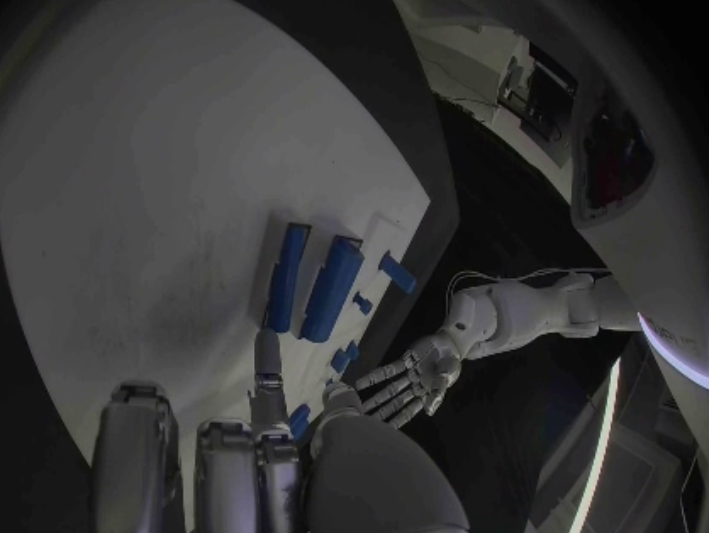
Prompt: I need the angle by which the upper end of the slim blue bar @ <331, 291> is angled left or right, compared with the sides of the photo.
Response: Right by 23 degrees.

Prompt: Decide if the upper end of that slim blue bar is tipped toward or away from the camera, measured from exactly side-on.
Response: Toward.

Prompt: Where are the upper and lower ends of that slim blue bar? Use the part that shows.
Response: <353, 241> and <310, 341>

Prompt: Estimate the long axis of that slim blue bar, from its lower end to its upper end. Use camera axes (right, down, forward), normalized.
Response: x=0.49, y=-0.85, z=-0.19

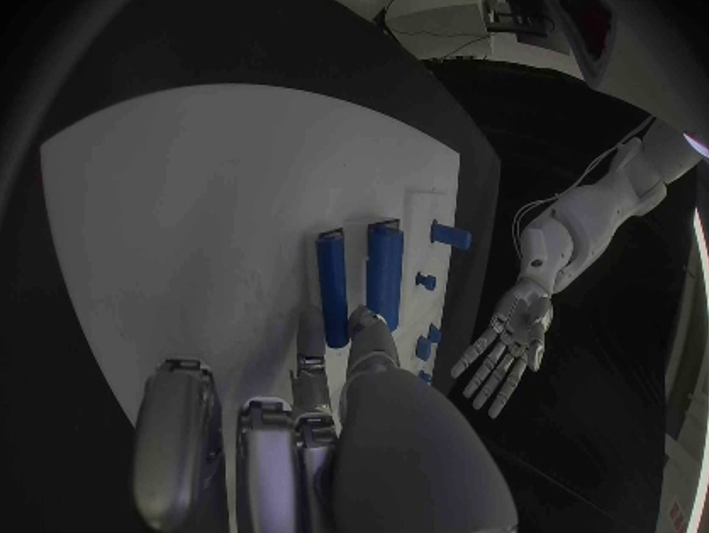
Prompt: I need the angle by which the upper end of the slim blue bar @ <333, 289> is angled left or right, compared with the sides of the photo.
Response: Left by 5 degrees.

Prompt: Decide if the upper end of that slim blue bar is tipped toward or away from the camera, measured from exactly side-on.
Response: Toward.

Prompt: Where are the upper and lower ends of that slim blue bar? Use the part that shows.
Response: <329, 231> and <338, 347>

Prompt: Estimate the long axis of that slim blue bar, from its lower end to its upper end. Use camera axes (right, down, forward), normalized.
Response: x=-0.05, y=-0.94, z=-0.33

